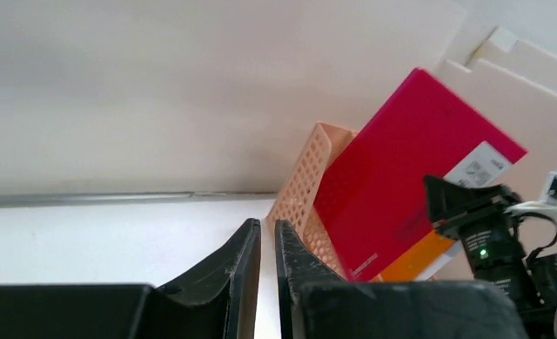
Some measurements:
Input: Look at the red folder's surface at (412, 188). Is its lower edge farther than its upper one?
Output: no
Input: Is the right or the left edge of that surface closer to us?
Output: right
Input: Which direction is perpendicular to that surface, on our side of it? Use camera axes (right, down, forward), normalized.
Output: (-0.83, -0.20, -0.52)
